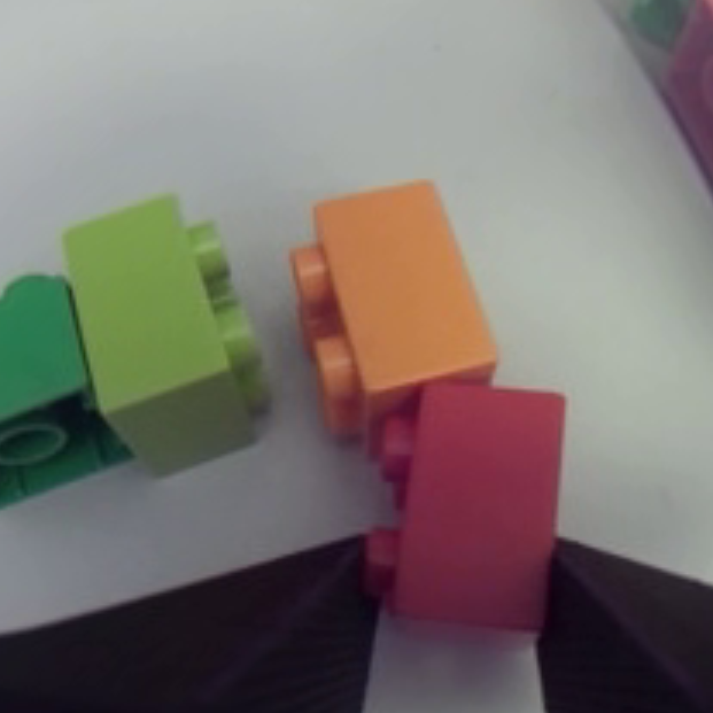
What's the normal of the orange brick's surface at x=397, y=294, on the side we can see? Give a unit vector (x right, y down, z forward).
[-0.02, -0.38, -0.92]
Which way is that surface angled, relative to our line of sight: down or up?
up
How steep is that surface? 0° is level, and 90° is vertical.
2 degrees
